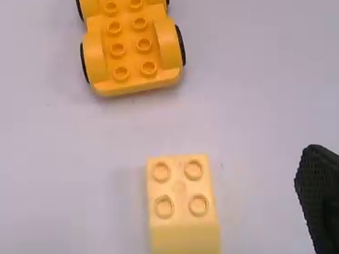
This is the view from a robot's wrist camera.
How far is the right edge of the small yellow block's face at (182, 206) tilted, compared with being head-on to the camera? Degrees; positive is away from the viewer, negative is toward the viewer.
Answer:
2
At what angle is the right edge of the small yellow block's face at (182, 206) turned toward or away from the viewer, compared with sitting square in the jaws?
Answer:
6 degrees toward the viewer
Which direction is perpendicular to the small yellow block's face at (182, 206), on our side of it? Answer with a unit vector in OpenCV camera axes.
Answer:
x=0.00, y=-0.30, z=-0.95
